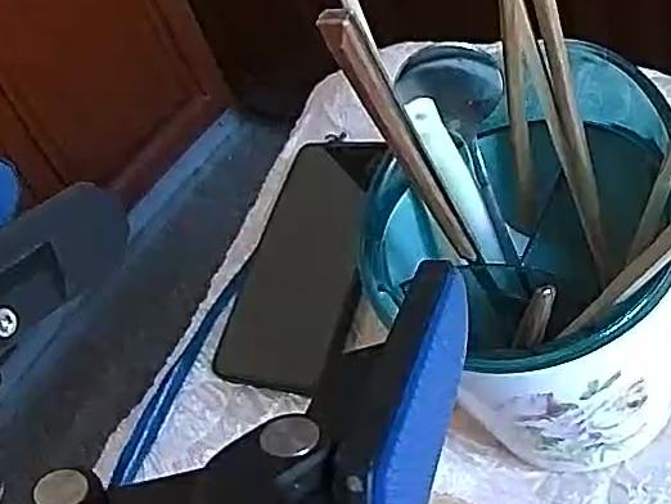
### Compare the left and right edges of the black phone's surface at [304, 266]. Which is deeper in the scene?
Left

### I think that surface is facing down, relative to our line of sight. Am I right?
No

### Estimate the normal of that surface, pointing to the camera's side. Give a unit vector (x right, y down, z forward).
x=-0.47, y=-0.52, z=-0.72

